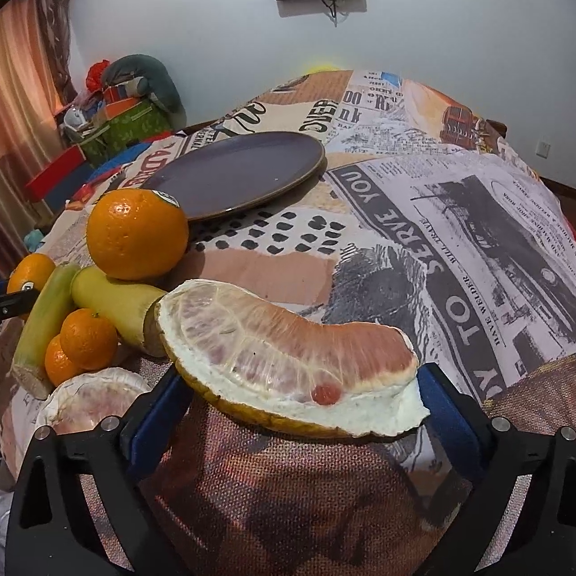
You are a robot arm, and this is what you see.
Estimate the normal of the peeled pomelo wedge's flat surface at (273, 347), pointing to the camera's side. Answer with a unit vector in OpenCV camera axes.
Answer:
[0.14, -0.69, -0.71]
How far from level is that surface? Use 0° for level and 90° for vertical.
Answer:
17 degrees
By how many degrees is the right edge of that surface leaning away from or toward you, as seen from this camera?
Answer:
6 degrees away
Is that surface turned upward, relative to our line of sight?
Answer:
yes
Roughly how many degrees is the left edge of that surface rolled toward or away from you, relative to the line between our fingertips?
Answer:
10 degrees toward
